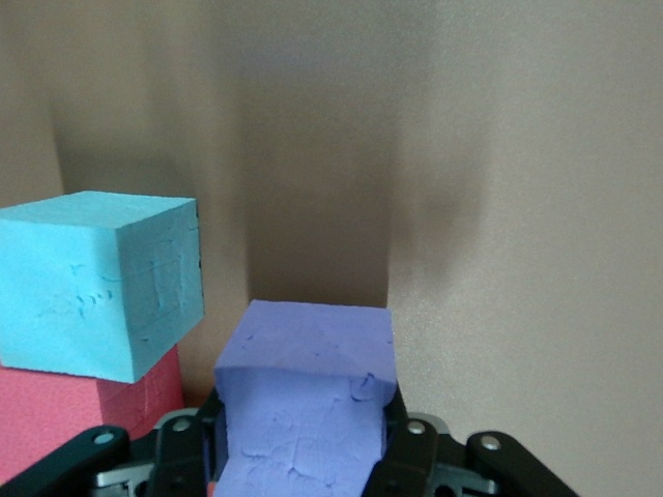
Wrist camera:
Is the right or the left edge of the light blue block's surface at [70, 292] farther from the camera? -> The left edge.
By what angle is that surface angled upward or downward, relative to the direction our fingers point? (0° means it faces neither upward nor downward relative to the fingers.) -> Downward by 11 deg.
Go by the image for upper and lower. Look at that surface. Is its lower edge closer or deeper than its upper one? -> Deeper.
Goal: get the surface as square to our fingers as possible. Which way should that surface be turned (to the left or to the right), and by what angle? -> Turn it to the right by 7 deg.
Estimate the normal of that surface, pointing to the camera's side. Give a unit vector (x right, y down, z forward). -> x=-0.13, y=0.26, z=-0.96
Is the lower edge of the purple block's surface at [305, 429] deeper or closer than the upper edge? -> Deeper.
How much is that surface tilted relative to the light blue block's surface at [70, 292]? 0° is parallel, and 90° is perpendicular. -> 4 deg.
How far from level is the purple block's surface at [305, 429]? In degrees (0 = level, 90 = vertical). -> 5 deg.
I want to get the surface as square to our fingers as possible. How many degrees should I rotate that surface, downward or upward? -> Turn it upward by 9 deg.
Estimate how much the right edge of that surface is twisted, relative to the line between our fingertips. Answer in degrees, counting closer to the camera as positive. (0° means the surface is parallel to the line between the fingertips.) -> 3
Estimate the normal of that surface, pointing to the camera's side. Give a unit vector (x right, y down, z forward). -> x=-0.06, y=0.24, z=-0.97
